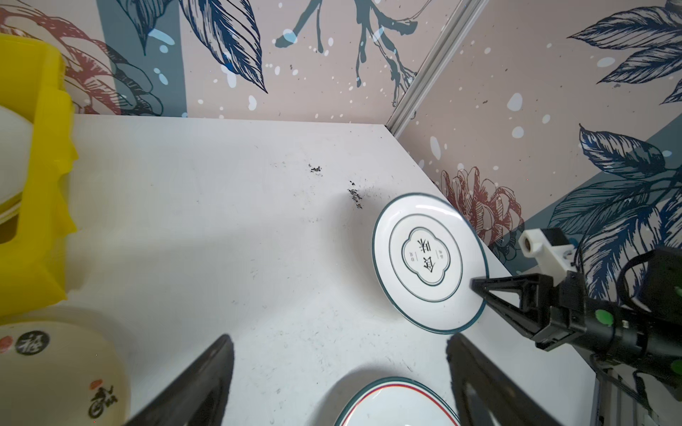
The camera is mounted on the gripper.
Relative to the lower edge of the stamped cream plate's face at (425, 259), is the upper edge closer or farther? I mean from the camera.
Farther
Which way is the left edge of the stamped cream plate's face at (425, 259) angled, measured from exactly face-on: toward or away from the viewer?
Toward
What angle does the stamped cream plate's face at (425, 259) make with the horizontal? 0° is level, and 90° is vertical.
13°
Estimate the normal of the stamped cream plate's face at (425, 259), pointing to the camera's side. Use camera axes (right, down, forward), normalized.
[0.32, -0.47, -0.82]
